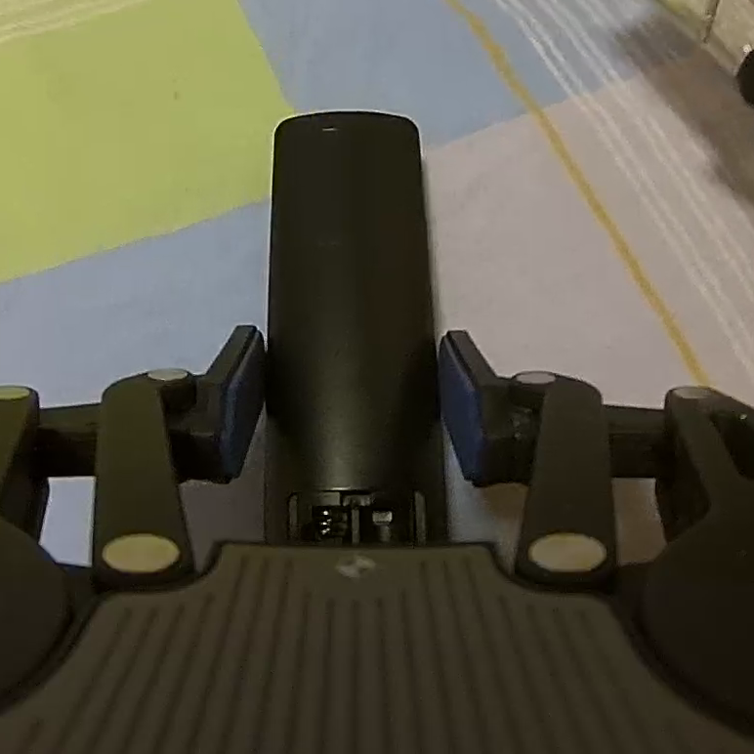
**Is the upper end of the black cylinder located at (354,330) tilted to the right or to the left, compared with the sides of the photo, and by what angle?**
2 deg left

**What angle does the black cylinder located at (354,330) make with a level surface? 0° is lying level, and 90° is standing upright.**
2 deg

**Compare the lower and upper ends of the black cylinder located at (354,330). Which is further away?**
Upper

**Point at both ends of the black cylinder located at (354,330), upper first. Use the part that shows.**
(347,112) and (361,545)

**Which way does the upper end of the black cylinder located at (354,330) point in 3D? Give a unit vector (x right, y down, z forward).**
[-0.04, -0.95, 0.29]

